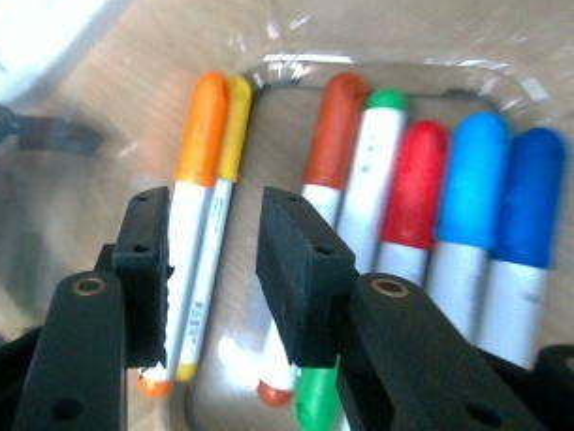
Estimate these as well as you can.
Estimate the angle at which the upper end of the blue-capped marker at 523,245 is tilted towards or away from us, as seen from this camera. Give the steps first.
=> Ends: upper 544,128; lower 503,359
Axis, lower to upper (right, down, forward): [0.19, -0.98, 0.06]
Result: Away from us by 5 degrees.
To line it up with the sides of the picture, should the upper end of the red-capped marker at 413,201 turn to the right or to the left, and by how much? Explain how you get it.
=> Ends: upper 431,121; lower 395,279
Result: Turn it to the left by 13 degrees.
